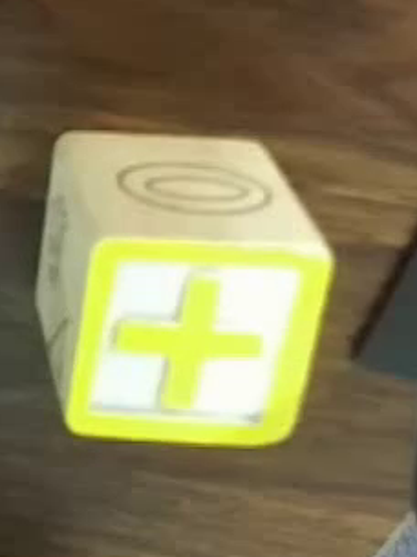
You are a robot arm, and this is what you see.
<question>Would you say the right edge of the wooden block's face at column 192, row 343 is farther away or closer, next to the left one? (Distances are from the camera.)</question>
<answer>Farther away</answer>
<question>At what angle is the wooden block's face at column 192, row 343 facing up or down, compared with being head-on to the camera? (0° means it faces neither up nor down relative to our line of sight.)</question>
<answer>31 deg down</answer>
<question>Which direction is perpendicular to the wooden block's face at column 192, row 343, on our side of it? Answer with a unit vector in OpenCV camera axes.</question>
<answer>(0.21, 0.46, -0.86)</answer>
